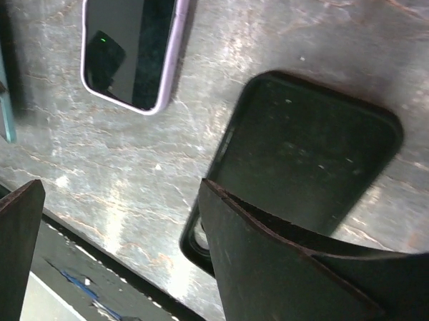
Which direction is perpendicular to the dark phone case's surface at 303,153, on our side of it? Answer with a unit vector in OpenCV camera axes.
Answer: (-0.38, 0.36, -0.85)
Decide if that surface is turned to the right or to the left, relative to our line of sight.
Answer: to the left
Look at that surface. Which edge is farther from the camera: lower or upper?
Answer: the lower edge
